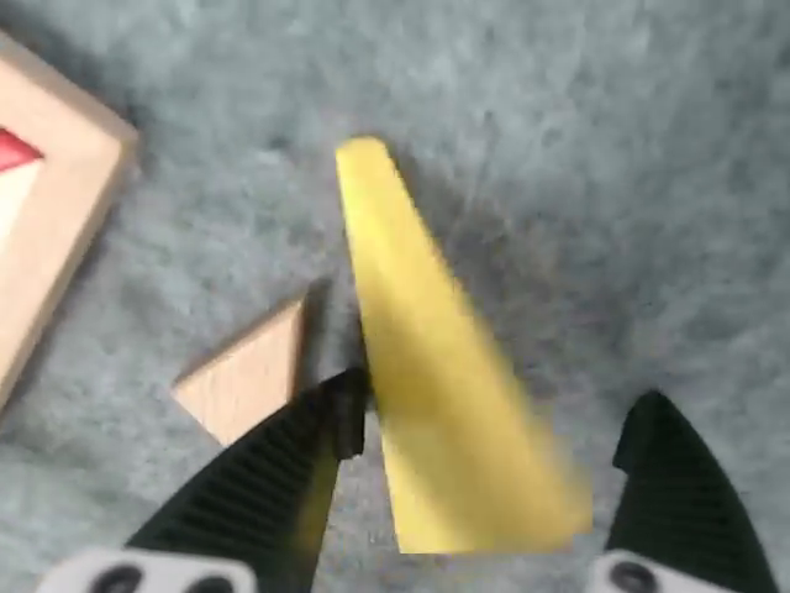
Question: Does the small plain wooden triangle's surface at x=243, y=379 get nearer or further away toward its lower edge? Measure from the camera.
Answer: Further away

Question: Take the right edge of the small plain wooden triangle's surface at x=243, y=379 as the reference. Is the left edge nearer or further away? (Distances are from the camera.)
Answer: Further away

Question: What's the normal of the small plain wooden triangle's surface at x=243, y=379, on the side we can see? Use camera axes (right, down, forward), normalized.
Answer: x=-0.08, y=0.41, z=-0.91

